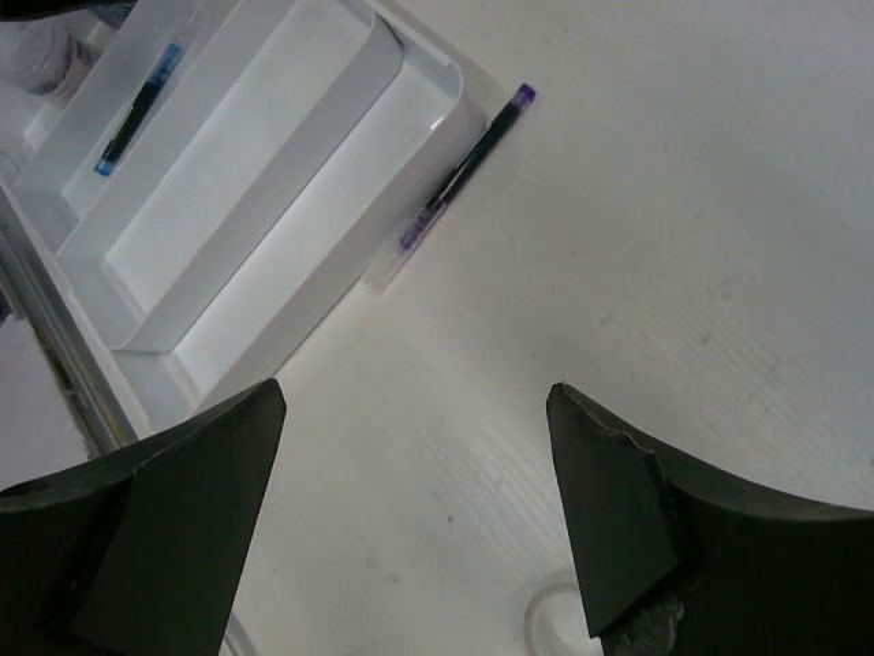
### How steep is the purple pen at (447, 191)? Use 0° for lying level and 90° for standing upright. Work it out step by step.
Ends: upper (531, 87); lower (371, 287)
Axis, lower to upper (right, down, forward): (0.63, -0.76, -0.18)
Up: (-0.35, -0.10, -0.93)
Result: 1°

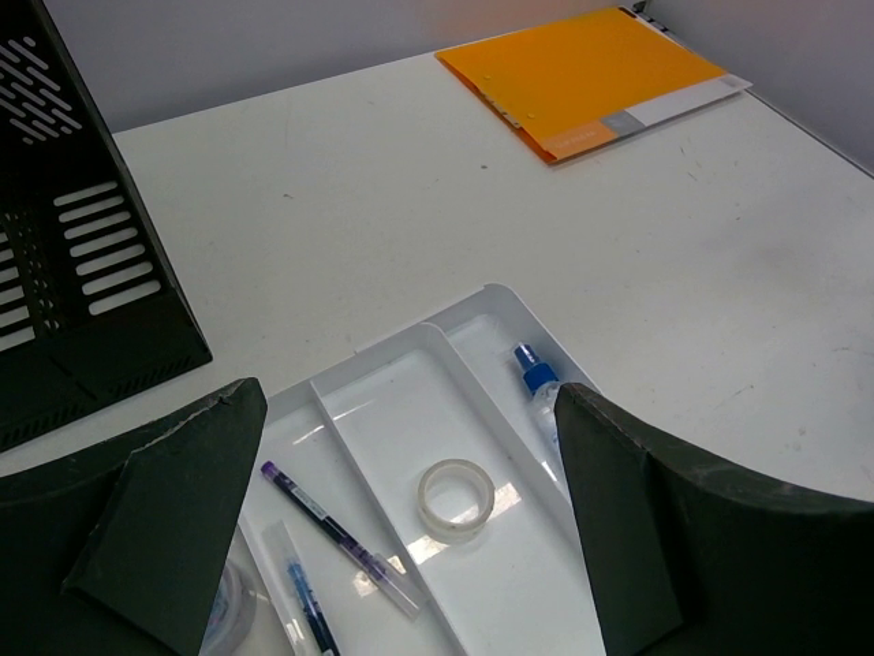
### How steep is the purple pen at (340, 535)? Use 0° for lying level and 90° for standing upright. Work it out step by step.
Ends: right (421, 608); left (263, 465)
Axis, left to right (right, down, forward): (0.78, 0.57, -0.26)
Up: (0.07, -0.55, -0.83)
Result: 2°

